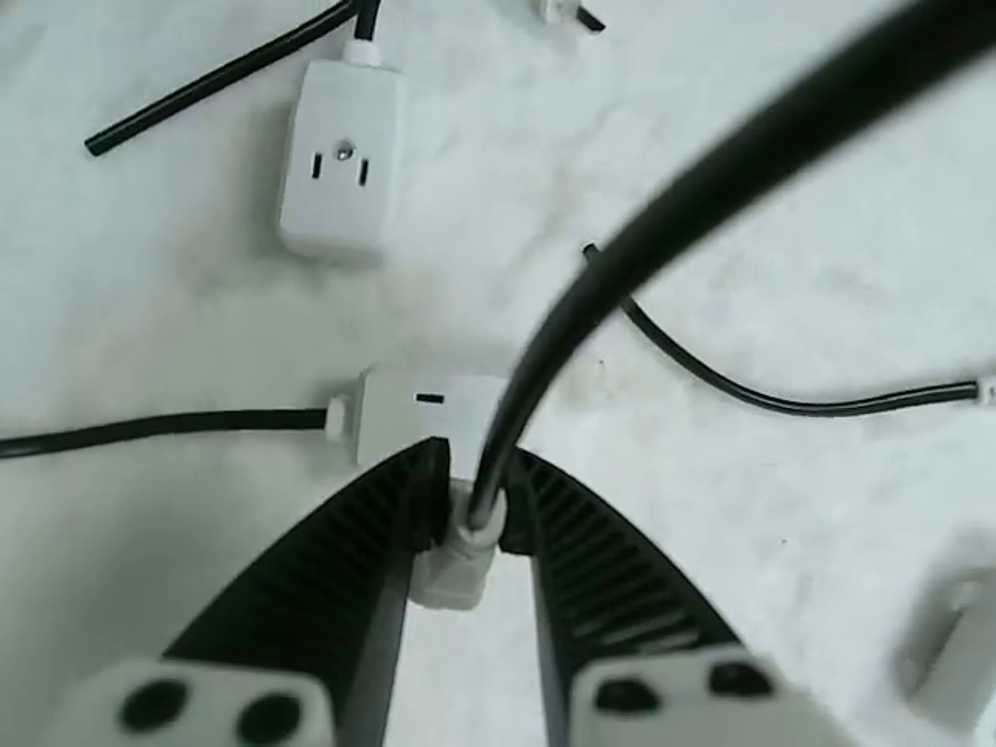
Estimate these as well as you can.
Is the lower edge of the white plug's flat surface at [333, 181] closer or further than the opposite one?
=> closer
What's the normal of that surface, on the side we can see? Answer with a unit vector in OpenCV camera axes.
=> (0.09, -0.12, -0.99)
